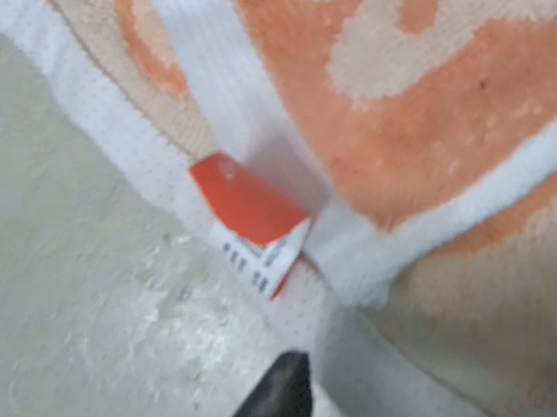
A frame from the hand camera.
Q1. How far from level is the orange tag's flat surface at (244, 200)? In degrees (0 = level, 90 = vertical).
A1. 41 degrees

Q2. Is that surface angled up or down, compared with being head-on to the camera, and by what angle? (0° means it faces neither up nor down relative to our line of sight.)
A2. 35 degrees up

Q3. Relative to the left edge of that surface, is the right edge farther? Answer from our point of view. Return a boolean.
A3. False

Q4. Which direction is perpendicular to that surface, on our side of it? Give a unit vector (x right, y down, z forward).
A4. (-0.13, -0.55, -0.82)

